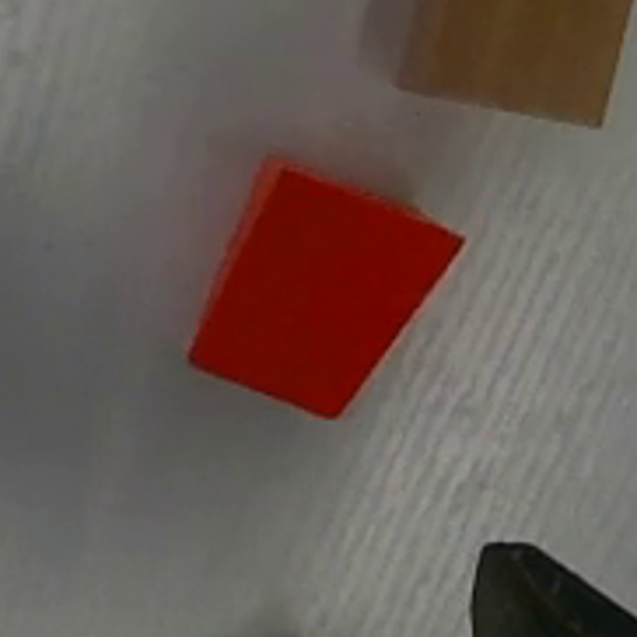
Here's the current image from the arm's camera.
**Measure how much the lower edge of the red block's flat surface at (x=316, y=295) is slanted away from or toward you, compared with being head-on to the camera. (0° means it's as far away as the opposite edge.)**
Away by 29 deg

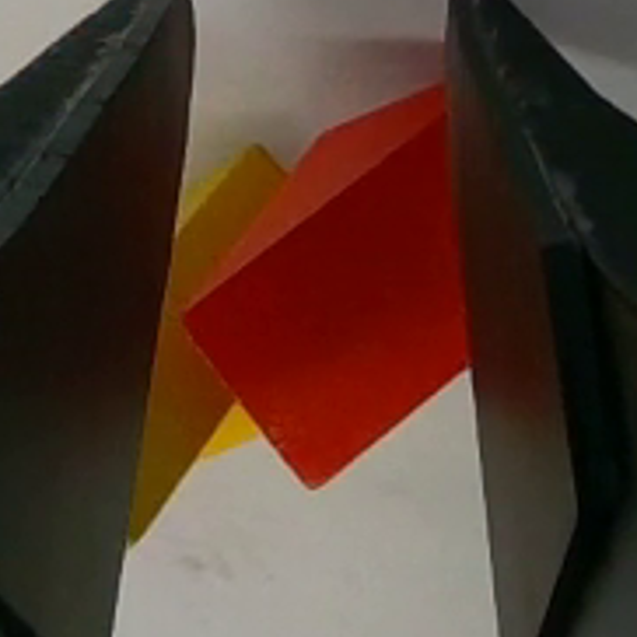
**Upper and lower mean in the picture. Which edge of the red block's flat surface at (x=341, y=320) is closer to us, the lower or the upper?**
Upper

